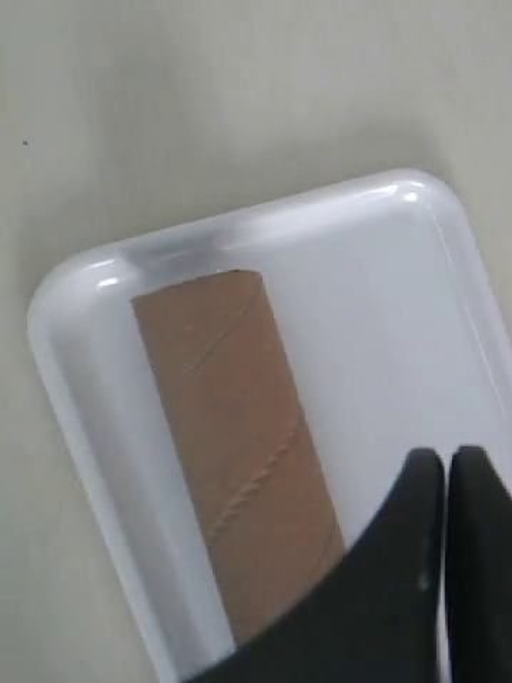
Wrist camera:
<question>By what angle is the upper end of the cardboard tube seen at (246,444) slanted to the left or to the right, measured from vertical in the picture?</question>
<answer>left by 18°</answer>
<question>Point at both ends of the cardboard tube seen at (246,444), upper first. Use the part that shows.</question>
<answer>(193,280) and (300,617)</answer>
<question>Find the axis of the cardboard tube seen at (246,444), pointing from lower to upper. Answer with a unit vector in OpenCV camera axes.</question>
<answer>[-0.30, -0.95, 0.03]</answer>
